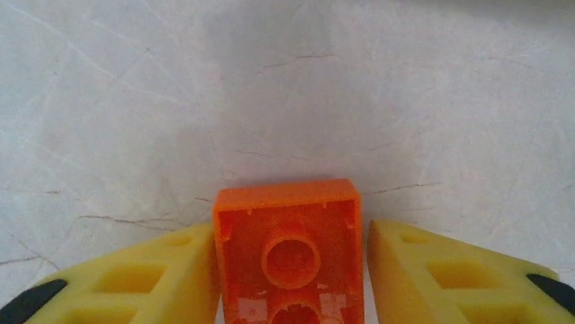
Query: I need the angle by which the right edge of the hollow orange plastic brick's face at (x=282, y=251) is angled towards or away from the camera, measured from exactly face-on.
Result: away from the camera by 2°
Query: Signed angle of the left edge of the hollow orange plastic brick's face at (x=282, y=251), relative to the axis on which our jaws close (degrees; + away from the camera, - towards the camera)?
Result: -3
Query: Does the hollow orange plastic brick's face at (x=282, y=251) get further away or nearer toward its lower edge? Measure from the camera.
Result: further away
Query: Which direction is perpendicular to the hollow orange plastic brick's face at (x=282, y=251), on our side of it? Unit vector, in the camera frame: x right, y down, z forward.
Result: (0.04, 0.26, -0.97)
